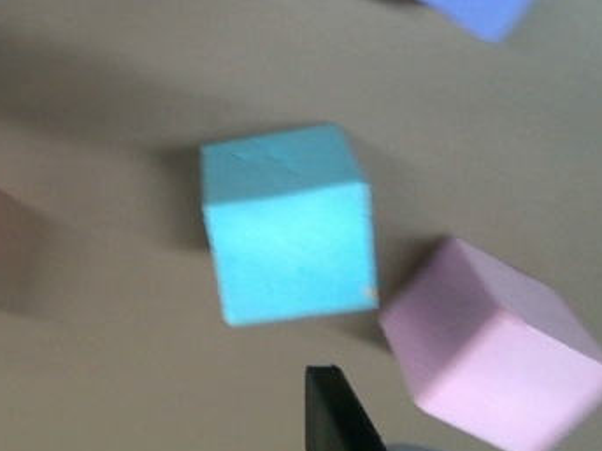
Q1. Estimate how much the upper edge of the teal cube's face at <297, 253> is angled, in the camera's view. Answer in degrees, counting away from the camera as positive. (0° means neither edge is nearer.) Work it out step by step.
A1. Normal (right, down, forward): (0.12, 0.48, -0.87)
Result: -31

